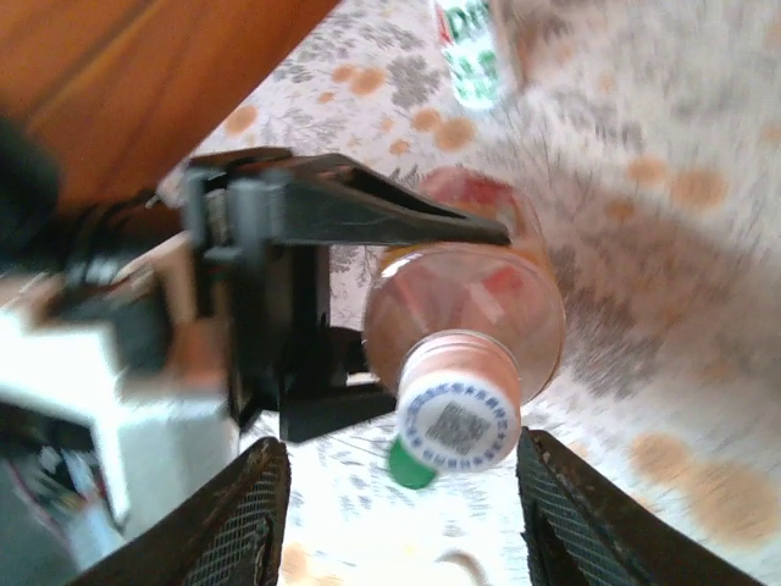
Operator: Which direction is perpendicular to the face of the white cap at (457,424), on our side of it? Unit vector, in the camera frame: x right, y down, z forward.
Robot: (-0.18, 0.28, -0.94)
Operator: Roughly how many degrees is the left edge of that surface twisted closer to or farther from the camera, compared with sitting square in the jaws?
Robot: Farther by 10°
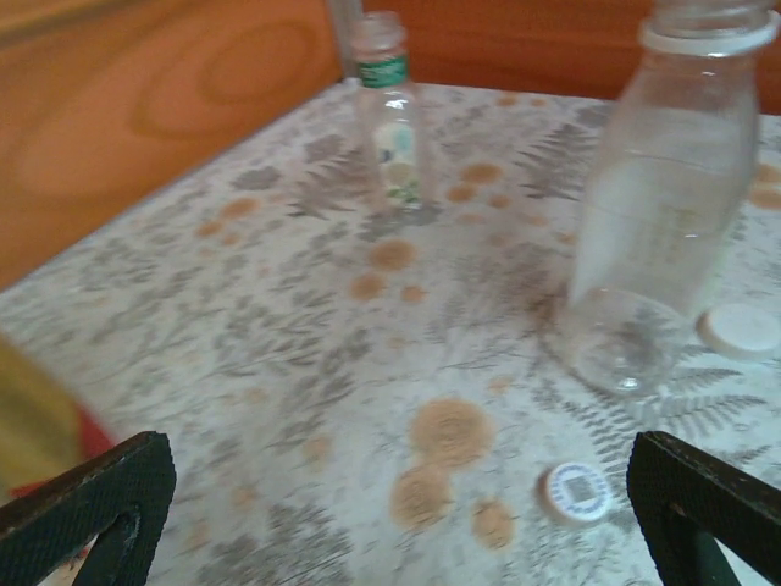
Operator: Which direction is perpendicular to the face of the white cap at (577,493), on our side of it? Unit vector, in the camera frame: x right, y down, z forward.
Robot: (-0.17, -0.71, -0.68)
